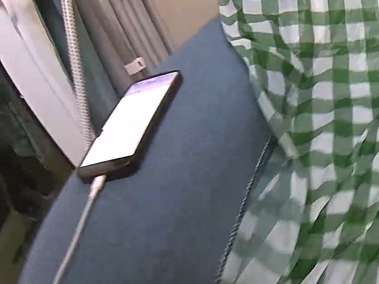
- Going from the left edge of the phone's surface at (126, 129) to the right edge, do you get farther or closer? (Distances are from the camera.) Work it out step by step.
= Normal (right, down, forward): x=-0.36, y=-0.74, z=-0.56
Result: Closer.
